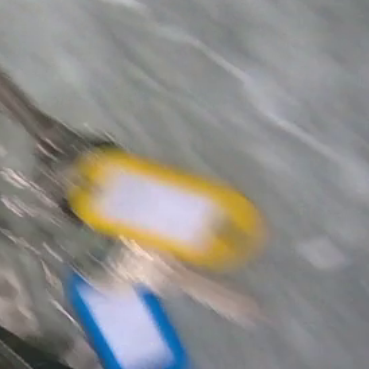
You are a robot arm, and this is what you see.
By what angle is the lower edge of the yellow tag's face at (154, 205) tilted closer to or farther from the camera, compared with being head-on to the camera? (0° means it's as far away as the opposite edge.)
14° farther.
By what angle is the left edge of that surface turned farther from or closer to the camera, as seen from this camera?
5° closer.
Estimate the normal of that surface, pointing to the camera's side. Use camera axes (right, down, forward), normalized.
(0.13, 0.21, -0.97)
